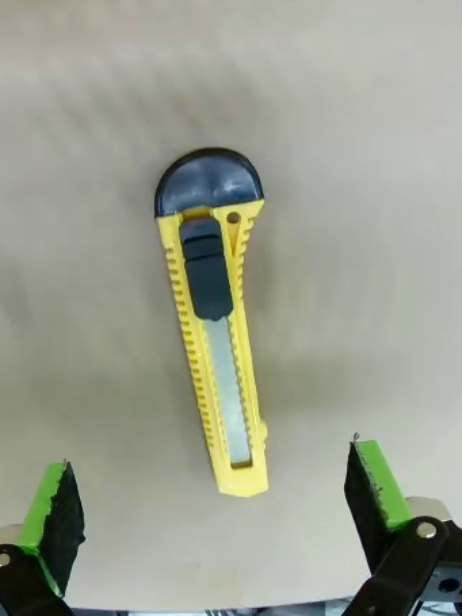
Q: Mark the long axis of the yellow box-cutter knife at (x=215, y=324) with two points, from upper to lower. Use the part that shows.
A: (x=188, y=151) and (x=240, y=497)
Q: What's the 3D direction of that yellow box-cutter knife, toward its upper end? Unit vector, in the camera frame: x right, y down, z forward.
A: (-0.12, -0.92, -0.38)
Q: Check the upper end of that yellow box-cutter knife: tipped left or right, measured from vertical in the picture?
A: left
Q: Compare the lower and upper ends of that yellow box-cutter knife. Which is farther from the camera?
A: lower
